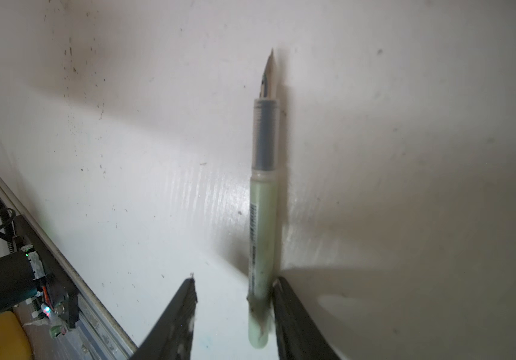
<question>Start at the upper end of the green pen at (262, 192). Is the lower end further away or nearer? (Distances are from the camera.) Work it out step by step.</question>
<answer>Ends: lower (257, 348); upper (268, 50)
Axis, upper to lower (right, down, forward): (-0.03, 0.98, 0.20)
Result: Further away.</answer>
